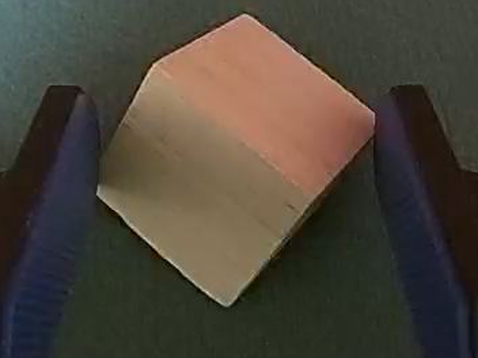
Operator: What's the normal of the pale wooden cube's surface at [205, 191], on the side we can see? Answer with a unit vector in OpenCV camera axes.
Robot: (-0.44, 0.40, -0.80)
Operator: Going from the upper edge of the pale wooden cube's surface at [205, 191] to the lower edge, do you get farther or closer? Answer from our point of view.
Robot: Farther
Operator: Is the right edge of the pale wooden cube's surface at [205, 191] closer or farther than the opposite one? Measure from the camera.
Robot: Closer
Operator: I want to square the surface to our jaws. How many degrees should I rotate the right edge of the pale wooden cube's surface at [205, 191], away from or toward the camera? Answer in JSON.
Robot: {"turn": "away", "degrees": 27}
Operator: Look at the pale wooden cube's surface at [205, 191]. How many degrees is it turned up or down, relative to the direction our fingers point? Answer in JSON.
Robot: {"direction": "up", "degrees": 8}
